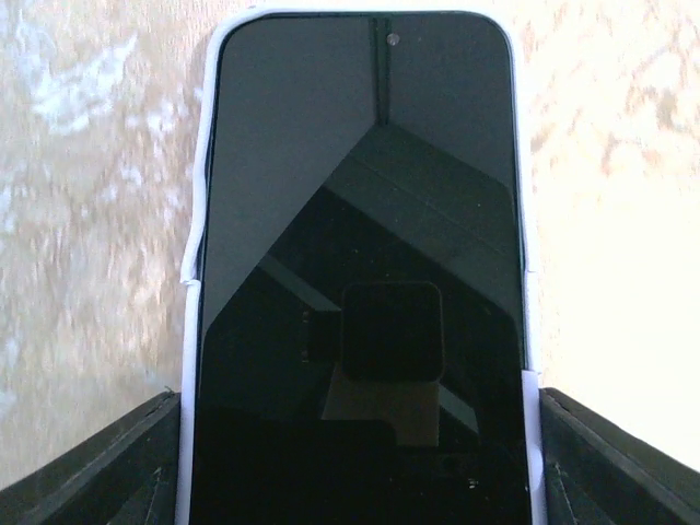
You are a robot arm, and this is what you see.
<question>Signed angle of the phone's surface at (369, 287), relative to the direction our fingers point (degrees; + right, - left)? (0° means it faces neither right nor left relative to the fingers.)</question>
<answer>0</answer>
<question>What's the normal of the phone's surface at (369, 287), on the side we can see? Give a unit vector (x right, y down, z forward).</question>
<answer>x=-0.02, y=-0.18, z=-0.98</answer>
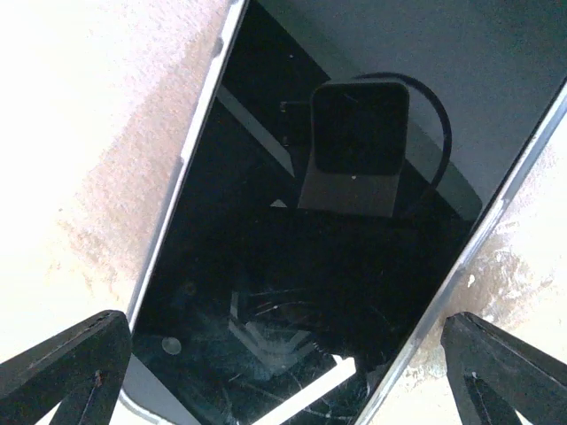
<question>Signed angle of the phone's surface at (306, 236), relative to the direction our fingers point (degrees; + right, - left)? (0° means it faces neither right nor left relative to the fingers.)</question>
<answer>-8</answer>
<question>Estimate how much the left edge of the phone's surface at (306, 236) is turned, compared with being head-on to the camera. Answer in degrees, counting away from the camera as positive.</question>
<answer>5</answer>
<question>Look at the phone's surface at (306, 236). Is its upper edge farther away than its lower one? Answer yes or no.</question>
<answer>no</answer>
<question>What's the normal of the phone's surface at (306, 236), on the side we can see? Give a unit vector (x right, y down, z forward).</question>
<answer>x=-0.14, y=0.21, z=-0.97</answer>
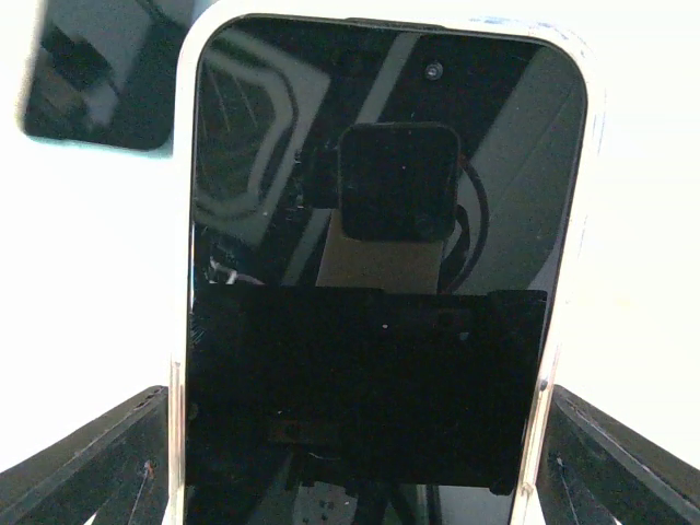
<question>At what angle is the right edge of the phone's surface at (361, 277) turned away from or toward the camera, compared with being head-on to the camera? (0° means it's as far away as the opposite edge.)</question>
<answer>toward by 1 degree</answer>
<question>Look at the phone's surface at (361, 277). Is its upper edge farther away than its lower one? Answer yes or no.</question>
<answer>no</answer>
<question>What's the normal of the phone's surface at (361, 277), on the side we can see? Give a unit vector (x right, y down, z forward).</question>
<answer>x=-0.05, y=0.12, z=-0.99</answer>
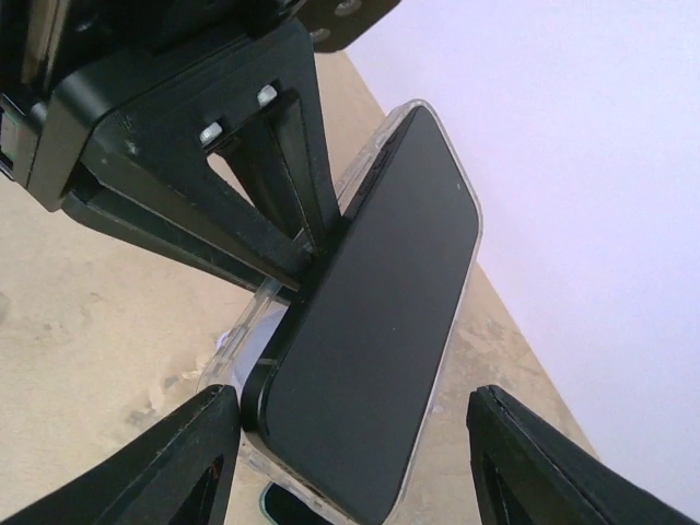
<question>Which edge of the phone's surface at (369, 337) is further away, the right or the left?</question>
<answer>right</answer>
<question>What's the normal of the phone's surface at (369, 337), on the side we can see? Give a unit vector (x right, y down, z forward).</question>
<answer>x=0.77, y=-0.13, z=-0.63</answer>
